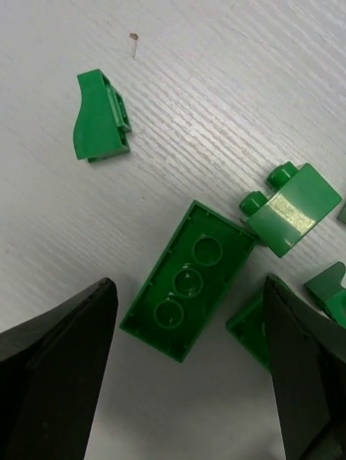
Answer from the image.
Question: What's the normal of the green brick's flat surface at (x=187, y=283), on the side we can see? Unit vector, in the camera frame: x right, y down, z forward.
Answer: (-0.15, 0.08, -0.99)

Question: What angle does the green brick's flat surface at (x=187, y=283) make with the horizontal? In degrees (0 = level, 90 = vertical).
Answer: 4 degrees

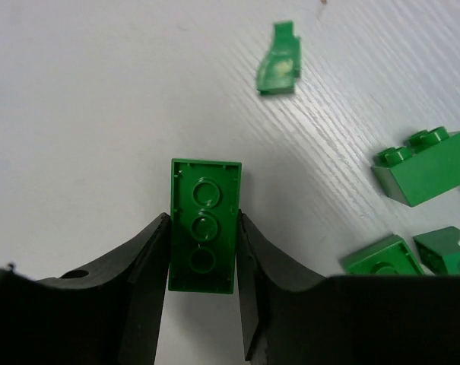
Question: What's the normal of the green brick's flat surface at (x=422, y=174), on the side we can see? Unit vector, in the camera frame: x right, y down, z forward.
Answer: (-0.24, 0.05, -0.97)

